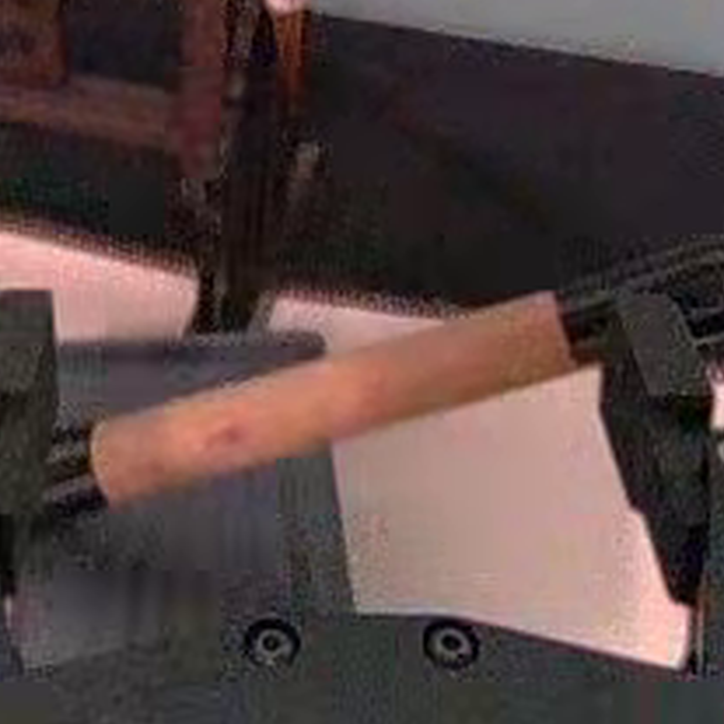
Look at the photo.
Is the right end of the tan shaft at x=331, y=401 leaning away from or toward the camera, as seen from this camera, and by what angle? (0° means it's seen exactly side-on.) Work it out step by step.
Ends: right x=566, y=333; left x=92, y=469
Axis, left to right (right, down, forward): [0.94, -0.27, -0.20]
Result: 13° toward

